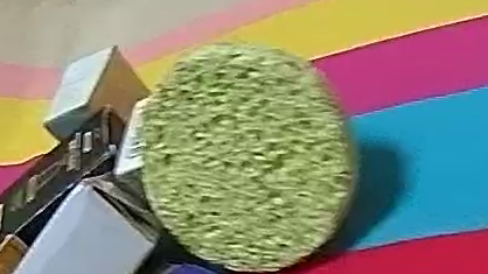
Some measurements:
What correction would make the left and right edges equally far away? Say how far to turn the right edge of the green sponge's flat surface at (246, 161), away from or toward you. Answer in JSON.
{"turn": "away", "degrees": 21}
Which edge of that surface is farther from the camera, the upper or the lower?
lower
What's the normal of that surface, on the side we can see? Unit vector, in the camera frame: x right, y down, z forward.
[-0.36, 0.23, -0.91]
